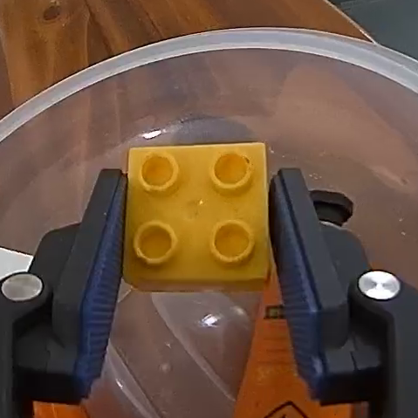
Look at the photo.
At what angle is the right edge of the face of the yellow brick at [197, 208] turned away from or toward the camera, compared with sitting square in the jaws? Toward the camera by 5°
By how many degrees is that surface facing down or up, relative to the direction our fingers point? Up by 44°
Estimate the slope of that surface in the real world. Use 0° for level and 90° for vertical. 27°
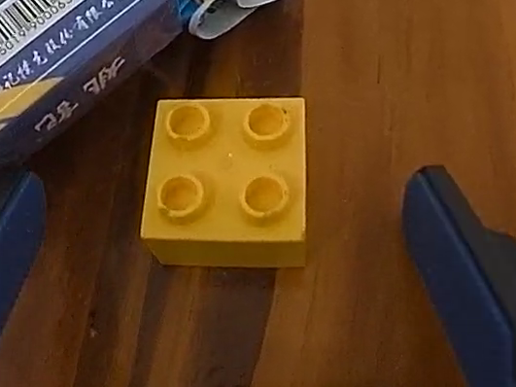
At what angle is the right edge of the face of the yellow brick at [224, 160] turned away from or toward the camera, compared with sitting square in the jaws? Toward the camera by 8°
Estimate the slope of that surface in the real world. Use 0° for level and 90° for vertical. 5°
